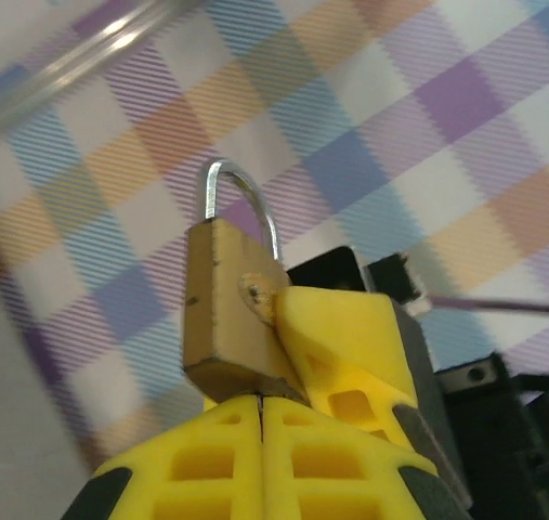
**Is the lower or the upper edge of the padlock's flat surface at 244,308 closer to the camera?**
the lower edge

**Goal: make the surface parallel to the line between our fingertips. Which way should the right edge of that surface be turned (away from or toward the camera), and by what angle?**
turn it 51 deg toward the camera

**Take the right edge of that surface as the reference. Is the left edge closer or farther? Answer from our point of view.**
closer

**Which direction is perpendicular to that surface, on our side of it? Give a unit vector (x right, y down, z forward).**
x=0.79, y=-0.43, z=-0.44

